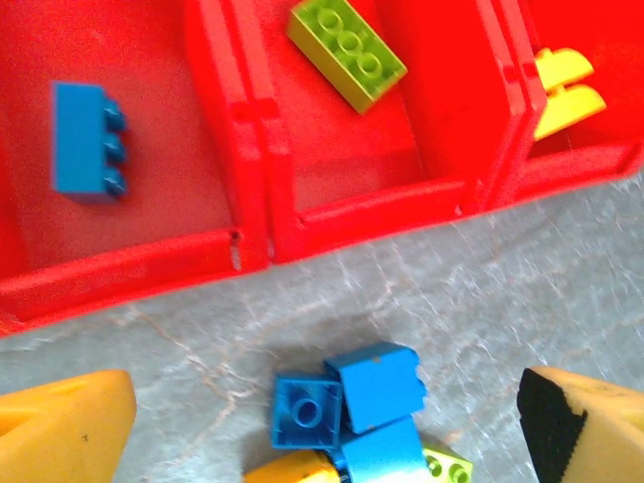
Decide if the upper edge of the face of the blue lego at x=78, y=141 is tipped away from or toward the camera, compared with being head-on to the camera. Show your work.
Normal (right, down, forward): [0.26, -0.10, -0.96]
Result: Away from the camera

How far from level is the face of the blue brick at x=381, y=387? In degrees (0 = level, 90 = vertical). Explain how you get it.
Normal (right, down, forward): [0.26, -0.15, -0.95]
Up: [0.26, -0.10, -0.96]
Result: 3 deg

